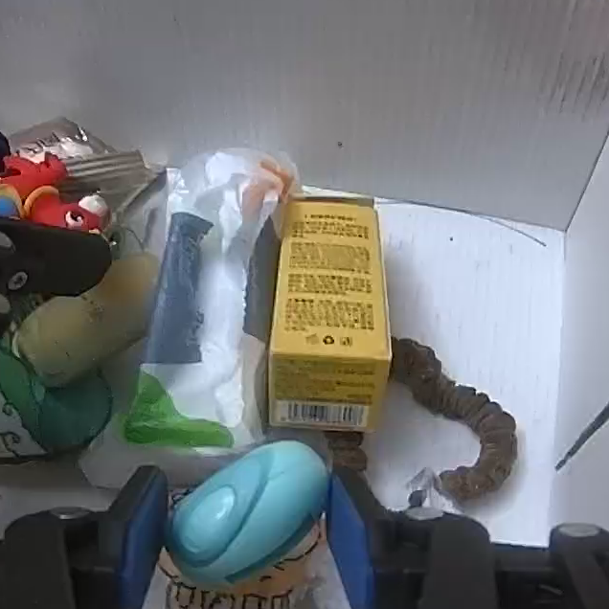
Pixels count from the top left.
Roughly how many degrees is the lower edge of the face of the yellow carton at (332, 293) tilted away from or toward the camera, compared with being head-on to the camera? Toward the camera by 49 deg.
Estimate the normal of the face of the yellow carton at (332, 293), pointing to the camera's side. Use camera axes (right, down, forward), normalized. x=0.06, y=-0.75, z=-0.66
